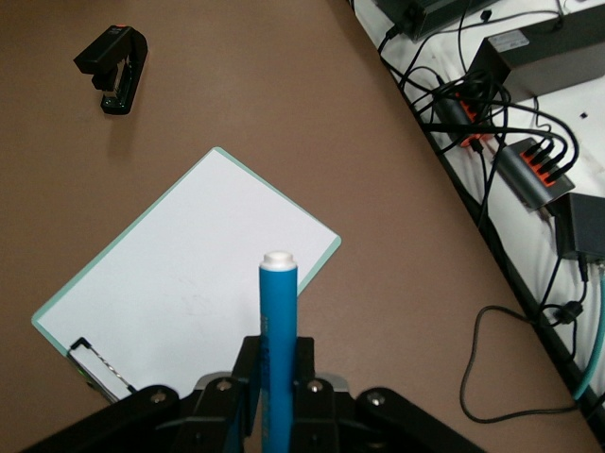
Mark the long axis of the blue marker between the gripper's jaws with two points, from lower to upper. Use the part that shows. x=275, y=452 and x=281, y=251
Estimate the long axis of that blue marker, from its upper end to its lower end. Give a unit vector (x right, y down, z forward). [-0.03, 1.00, 0.03]
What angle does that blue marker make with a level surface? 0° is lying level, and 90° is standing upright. 24 degrees
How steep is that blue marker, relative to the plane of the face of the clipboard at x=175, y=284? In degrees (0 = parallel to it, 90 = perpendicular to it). 24 degrees
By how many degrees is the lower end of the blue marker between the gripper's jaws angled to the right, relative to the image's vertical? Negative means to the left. -2
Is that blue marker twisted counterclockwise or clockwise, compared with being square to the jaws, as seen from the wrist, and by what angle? 3 degrees CW
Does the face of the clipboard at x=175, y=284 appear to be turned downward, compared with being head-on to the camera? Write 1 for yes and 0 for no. 0
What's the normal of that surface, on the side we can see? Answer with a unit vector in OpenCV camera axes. [0.03, -0.38, -0.92]
